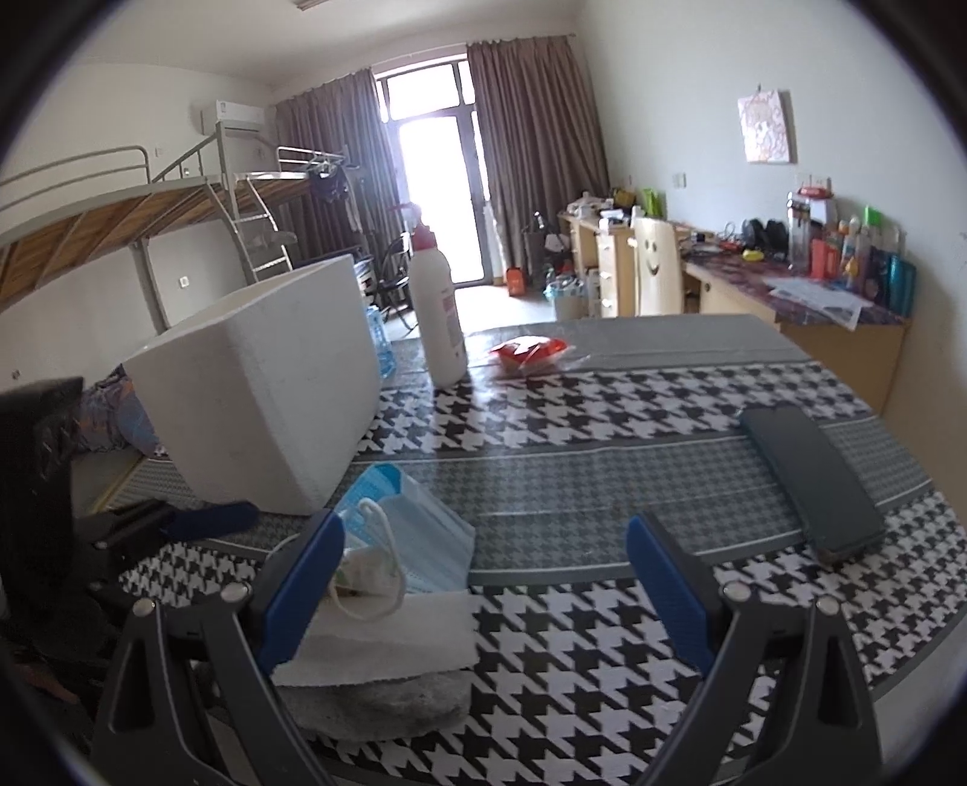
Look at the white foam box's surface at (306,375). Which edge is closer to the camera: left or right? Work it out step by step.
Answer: Normal (right, down, forward): (0.98, -0.05, -0.18)
Result: left
